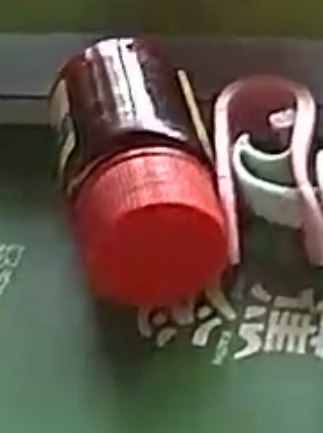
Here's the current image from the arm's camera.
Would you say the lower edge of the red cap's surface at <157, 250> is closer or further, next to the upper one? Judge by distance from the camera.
Further

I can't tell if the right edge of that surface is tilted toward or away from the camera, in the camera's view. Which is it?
Away from the camera

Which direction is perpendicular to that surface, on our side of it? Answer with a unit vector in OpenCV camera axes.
[0.15, 0.57, -0.81]

